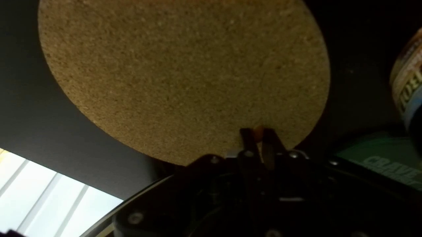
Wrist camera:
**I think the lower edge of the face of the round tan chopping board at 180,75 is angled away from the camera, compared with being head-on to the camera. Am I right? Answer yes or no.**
Yes.

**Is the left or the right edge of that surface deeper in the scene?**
Left.

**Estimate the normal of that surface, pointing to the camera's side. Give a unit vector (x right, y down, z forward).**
x=-0.19, y=0.74, z=-0.64

